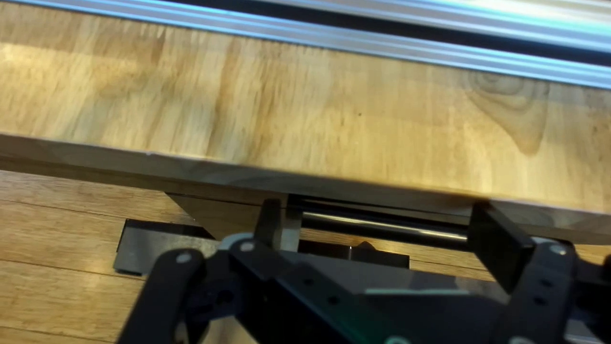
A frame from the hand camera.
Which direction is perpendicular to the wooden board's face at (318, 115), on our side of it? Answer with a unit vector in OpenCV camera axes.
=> [0.05, -0.34, -0.94]
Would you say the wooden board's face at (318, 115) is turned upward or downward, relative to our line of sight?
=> Upward.
